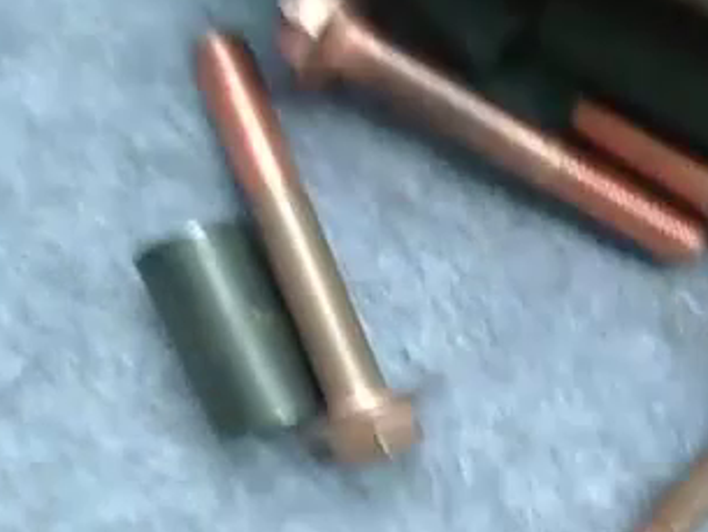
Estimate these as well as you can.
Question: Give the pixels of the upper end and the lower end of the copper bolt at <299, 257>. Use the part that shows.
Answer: <210, 33> and <381, 460>

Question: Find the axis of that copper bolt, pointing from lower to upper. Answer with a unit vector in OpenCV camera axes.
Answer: [-0.34, -0.92, 0.21]

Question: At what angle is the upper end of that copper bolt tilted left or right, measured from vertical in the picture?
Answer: left by 22 deg

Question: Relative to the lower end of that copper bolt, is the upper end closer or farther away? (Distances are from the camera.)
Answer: farther away

